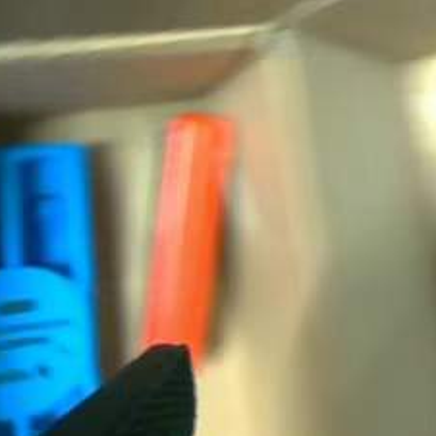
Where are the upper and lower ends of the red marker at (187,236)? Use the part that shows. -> (203,114) and (171,366)
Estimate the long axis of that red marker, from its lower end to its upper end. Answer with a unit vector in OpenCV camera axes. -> [0.12, -0.98, -0.13]
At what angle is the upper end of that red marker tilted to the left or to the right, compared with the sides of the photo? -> right by 7 degrees
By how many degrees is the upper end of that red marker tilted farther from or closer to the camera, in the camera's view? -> closer by 10 degrees
